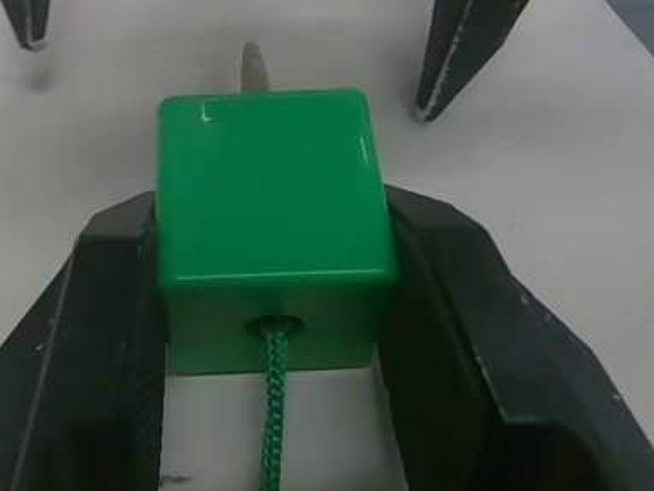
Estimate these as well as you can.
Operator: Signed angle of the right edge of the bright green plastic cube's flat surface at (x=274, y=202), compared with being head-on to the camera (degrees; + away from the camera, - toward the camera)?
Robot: 2
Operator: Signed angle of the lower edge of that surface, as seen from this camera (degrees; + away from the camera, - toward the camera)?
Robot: -29
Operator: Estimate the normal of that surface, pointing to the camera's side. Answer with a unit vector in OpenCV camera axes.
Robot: [0.09, -0.44, -0.89]
